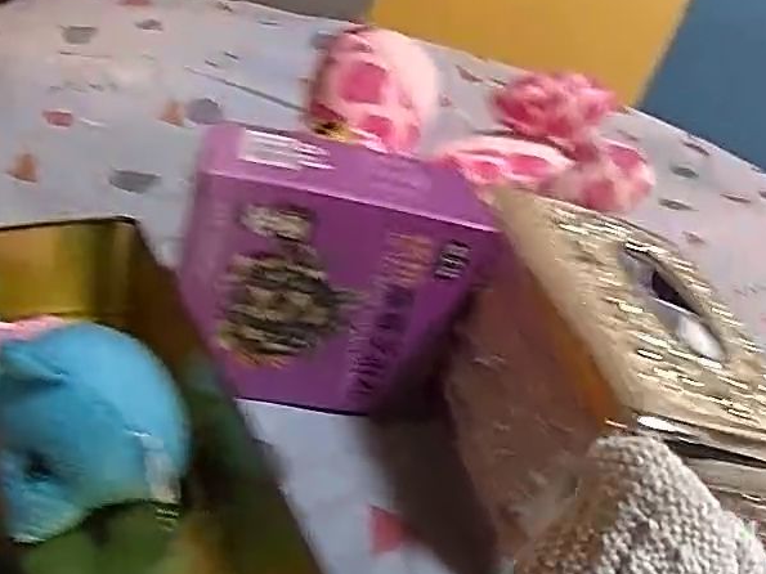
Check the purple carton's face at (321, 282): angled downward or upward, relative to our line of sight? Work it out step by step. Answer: Normal (right, down, forward): (0.13, 0.50, -0.85)
Result: downward
